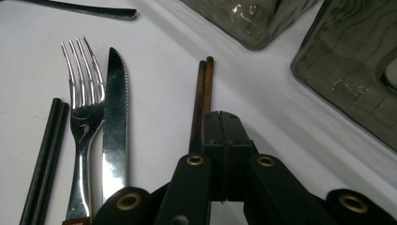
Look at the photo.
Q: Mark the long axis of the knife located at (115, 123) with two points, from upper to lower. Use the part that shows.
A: (118, 49) and (113, 200)
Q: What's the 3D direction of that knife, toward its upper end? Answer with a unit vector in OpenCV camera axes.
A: [-0.14, -0.89, 0.43]
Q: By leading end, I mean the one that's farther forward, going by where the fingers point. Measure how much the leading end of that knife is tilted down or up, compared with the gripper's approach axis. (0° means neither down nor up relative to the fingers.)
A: 46° up
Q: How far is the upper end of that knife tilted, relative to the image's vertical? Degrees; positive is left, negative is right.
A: -2
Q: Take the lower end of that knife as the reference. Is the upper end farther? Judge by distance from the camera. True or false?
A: True
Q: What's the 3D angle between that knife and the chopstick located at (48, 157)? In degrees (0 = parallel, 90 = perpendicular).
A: 5°
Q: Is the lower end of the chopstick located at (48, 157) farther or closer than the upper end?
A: Closer
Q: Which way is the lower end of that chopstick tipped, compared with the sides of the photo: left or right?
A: Left
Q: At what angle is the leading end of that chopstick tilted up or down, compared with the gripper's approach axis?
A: 48° up
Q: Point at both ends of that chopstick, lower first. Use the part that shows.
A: (31, 224) and (61, 99)
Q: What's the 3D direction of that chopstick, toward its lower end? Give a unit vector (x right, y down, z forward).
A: [0.07, 0.91, -0.41]
